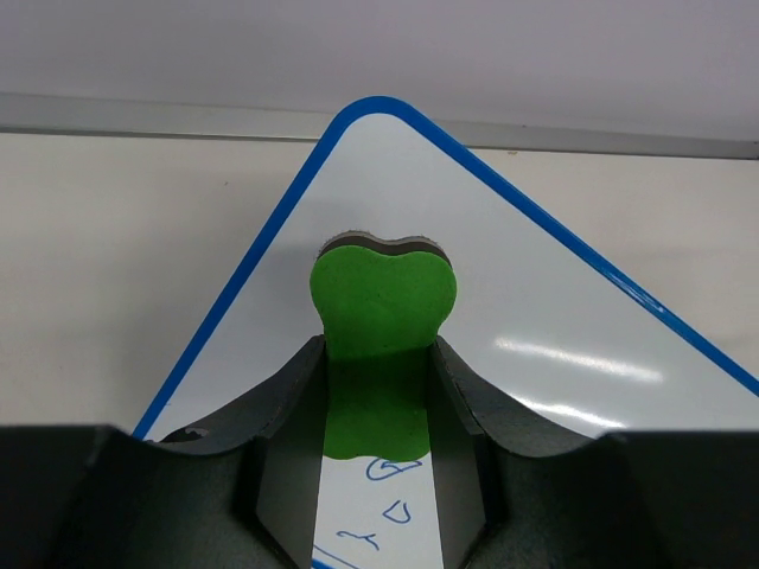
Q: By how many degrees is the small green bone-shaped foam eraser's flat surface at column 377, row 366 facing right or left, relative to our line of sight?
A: 1 degree right
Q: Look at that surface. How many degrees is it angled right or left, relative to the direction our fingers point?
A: 2 degrees right
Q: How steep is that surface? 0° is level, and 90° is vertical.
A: 40 degrees
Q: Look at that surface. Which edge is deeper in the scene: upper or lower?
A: The lower edge
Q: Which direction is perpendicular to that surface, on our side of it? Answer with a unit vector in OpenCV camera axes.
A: [0.02, 0.35, -0.94]
